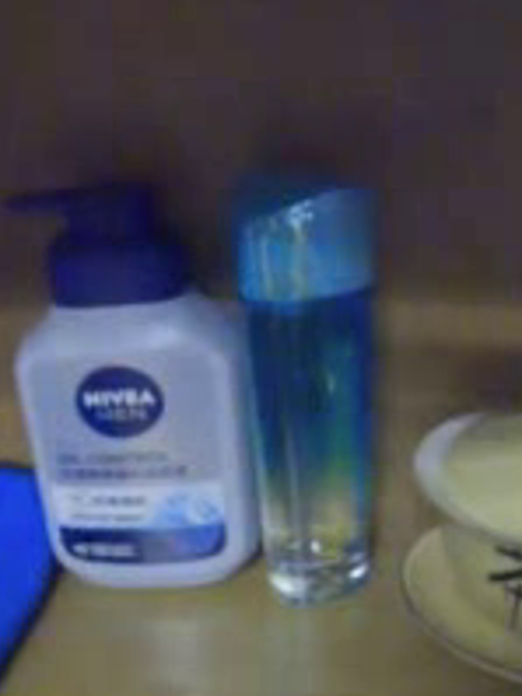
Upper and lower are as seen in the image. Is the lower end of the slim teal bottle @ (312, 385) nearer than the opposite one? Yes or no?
no

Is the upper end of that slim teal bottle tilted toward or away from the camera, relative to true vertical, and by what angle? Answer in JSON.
{"direction": "toward", "degrees": 1}

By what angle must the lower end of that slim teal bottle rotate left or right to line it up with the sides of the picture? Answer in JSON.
{"turn": "left", "degrees": 4}

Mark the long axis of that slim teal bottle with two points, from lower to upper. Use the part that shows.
(325, 599) and (298, 174)

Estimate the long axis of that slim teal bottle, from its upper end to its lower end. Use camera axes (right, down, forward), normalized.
x=0.07, y=0.92, z=0.38

